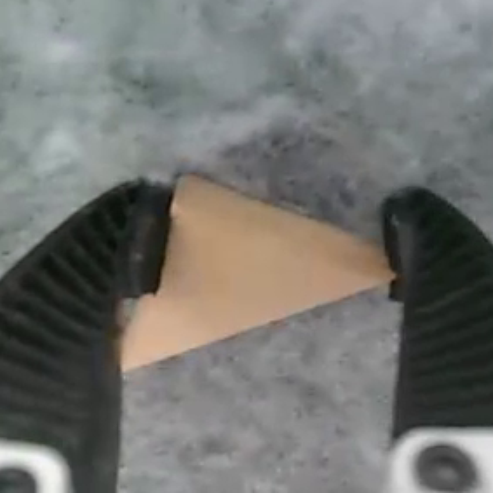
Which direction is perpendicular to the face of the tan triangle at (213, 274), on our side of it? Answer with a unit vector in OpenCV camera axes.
x=0.21, y=0.34, z=-0.91
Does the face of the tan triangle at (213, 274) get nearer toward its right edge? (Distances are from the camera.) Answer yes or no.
No
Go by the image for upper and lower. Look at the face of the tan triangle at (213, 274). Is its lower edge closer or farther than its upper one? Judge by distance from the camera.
Farther
